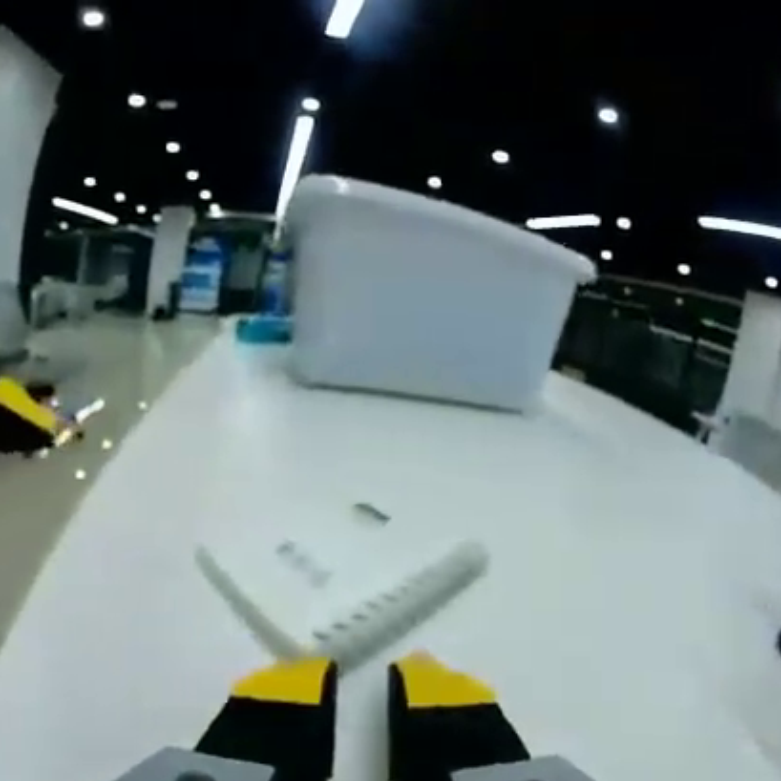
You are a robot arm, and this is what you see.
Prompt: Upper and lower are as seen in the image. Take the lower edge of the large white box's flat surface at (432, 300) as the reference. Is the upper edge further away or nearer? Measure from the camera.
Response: Nearer.

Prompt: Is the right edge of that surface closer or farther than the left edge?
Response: Farther.

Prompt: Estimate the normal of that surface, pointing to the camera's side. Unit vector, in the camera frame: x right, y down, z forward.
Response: x=0.24, y=0.40, z=-0.89

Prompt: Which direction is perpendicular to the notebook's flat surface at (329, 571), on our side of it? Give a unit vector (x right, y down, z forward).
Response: x=0.14, y=-0.97, z=-0.20

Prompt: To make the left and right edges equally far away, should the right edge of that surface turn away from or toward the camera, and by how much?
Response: Turn it 7° toward the camera.

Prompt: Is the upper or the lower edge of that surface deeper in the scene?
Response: Upper.

